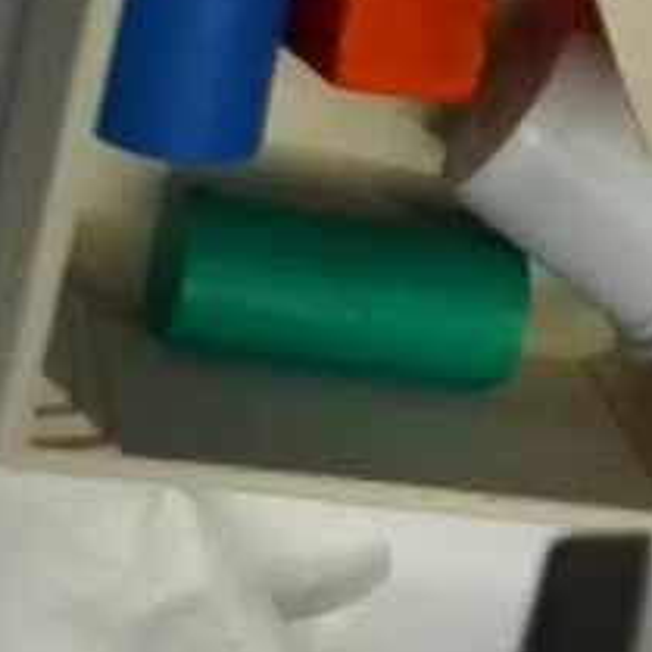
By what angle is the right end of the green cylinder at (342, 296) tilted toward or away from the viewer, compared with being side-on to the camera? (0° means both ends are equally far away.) 14 degrees away
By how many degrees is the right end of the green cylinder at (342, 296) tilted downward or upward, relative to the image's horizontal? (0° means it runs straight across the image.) 8 degrees down
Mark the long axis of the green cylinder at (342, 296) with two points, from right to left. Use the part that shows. (528, 322) and (150, 268)
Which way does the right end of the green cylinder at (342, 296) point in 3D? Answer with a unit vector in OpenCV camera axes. [0.96, 0.14, 0.23]
